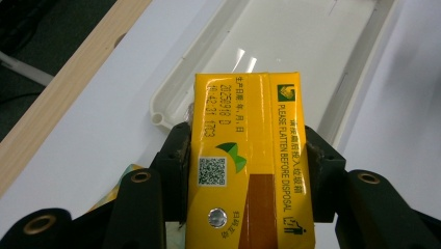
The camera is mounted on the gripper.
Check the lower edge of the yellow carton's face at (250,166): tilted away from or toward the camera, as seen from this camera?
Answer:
toward
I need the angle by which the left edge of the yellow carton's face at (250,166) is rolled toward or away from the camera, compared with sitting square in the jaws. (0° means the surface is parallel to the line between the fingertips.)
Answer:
away by 1°
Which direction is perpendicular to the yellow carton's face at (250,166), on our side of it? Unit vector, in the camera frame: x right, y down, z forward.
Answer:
[-0.02, -0.34, -0.94]
